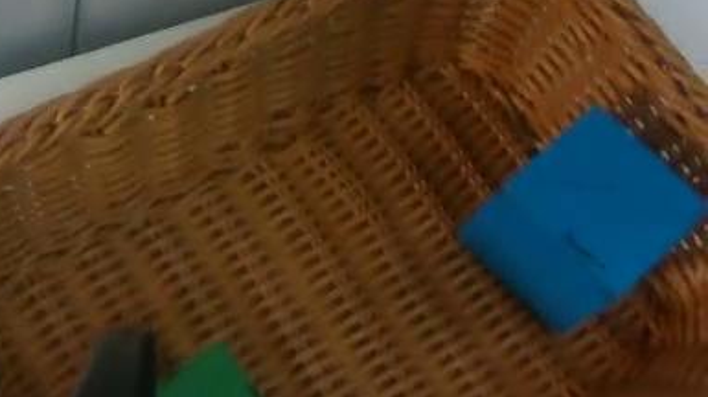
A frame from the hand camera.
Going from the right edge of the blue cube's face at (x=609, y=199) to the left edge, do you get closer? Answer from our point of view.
yep
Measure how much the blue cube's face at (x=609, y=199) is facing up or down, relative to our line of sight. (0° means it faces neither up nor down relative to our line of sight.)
24° up
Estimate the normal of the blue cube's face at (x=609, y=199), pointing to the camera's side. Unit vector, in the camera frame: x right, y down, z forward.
(0.25, -0.37, -0.90)
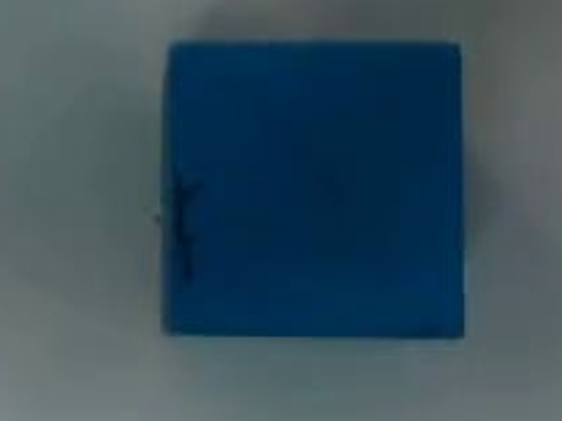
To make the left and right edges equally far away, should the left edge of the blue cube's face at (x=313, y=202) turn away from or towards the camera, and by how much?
turn it 7° away from the camera
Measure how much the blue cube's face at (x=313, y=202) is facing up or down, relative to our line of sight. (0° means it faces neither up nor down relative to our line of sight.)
5° up
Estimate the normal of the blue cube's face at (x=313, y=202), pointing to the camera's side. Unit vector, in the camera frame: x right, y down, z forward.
(0.10, -0.09, -0.99)
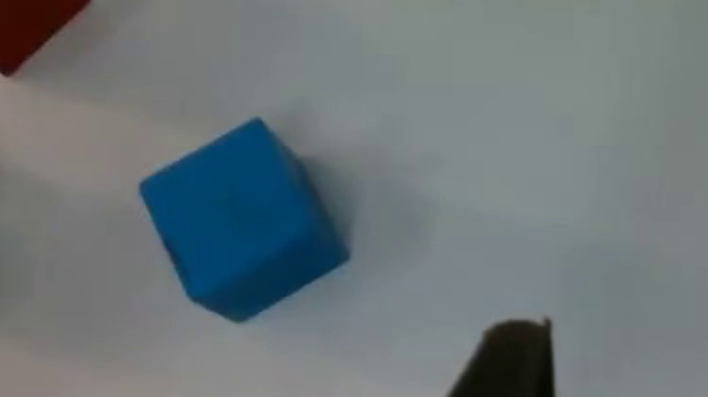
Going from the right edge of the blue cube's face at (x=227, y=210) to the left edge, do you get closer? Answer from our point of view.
nope
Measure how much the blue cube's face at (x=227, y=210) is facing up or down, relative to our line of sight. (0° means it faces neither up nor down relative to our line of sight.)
17° up
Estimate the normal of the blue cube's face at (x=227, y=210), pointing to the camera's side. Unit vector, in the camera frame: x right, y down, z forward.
(-0.24, -0.28, -0.93)
